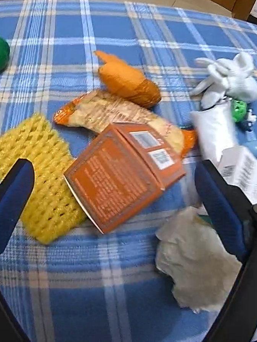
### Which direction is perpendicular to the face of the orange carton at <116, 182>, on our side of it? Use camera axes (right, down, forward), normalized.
[-0.41, 0.14, -0.90]

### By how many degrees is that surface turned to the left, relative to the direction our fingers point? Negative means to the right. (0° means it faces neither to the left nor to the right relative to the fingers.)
30

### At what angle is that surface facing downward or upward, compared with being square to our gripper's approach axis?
24 degrees up

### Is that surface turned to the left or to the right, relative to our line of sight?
left

